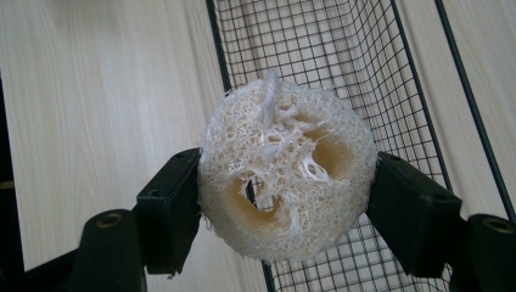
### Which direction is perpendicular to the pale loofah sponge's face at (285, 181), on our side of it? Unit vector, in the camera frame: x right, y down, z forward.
(0.01, 0.13, -0.99)

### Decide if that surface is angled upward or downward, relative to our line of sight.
down

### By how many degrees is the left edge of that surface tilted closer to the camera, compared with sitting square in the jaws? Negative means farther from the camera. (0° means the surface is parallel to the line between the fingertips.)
0

